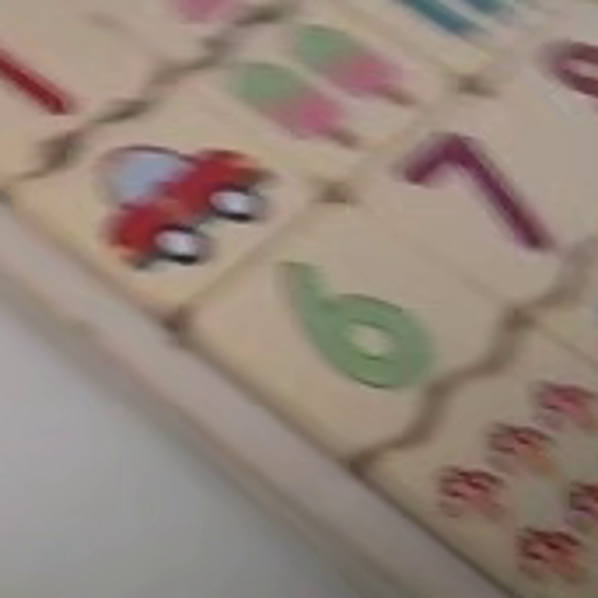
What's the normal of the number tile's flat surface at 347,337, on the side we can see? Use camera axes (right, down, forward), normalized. x=0.42, y=-0.64, z=-0.64
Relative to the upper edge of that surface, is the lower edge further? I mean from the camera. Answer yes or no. No.
